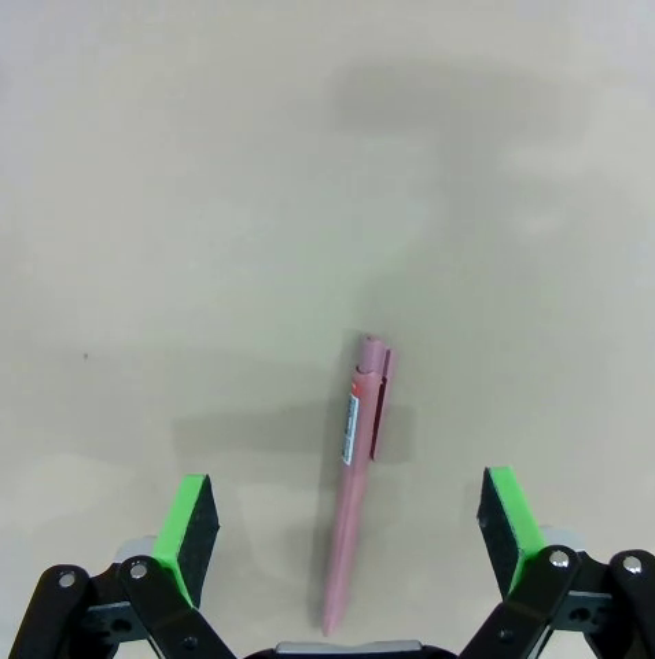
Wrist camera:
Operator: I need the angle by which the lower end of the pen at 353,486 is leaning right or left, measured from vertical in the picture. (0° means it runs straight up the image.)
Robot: Left by 9 deg
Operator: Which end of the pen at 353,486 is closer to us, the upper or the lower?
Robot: Upper
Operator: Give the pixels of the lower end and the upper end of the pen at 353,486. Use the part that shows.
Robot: 328,635 and 376,337
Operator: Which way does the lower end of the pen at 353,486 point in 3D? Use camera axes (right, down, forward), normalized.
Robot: x=-0.11, y=0.95, z=0.30
